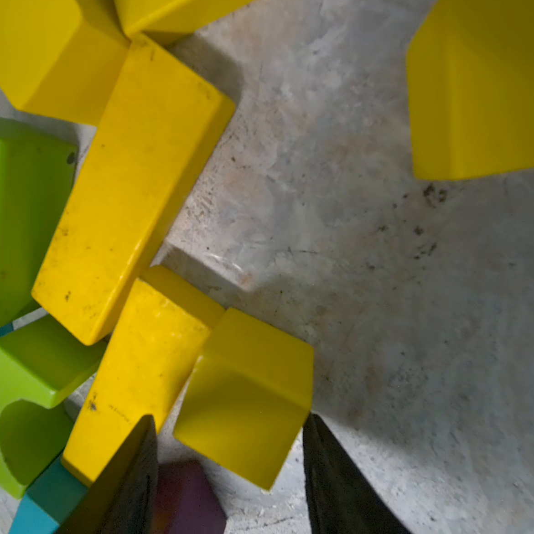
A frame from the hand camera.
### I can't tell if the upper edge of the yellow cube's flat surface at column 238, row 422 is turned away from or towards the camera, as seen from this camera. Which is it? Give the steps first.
Normal (right, down, forward): (-0.05, 0.23, -0.97)
Result: towards

